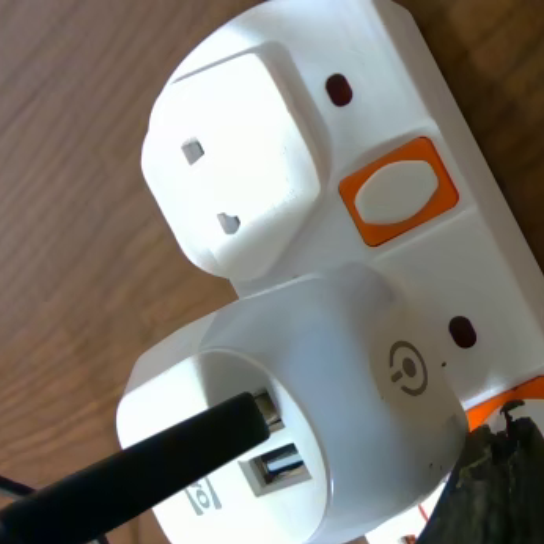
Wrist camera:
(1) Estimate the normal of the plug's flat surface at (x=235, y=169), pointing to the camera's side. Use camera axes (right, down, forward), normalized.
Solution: [-0.70, 0.24, -0.67]
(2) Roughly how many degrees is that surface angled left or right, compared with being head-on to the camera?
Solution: Left by 48°.
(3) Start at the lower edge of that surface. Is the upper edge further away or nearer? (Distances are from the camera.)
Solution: Nearer.
